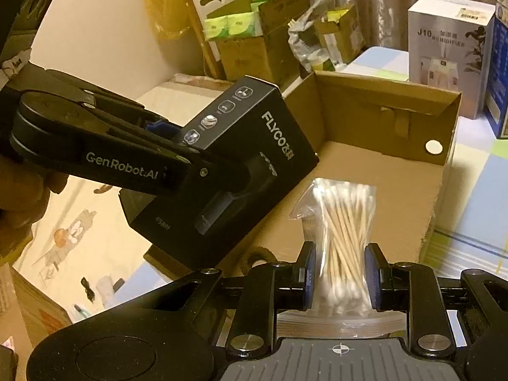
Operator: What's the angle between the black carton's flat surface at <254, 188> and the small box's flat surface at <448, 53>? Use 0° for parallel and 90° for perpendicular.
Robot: 83°.
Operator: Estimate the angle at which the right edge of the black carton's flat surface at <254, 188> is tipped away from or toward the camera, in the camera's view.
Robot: 28° away.
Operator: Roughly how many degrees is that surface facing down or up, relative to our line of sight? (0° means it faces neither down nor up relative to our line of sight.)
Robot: 16° down.
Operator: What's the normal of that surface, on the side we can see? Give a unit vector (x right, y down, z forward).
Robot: x=0.45, y=0.25, z=-0.85
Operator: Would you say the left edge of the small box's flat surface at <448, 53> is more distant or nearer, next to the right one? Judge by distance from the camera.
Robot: More distant.
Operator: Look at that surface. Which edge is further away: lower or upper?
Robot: Lower.
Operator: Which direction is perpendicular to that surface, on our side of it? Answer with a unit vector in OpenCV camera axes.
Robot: x=-0.69, y=0.65, z=-0.32
